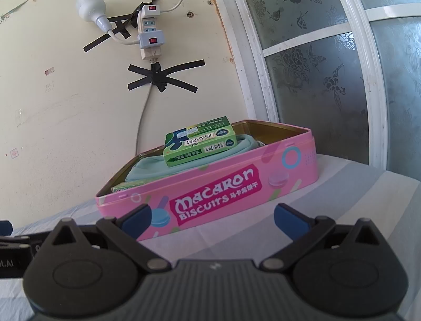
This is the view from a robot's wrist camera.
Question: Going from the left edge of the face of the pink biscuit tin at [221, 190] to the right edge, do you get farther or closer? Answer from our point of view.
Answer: farther

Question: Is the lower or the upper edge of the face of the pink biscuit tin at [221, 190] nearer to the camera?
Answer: the upper edge

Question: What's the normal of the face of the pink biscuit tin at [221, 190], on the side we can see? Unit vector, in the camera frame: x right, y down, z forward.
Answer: (0.13, 0.23, -0.96)

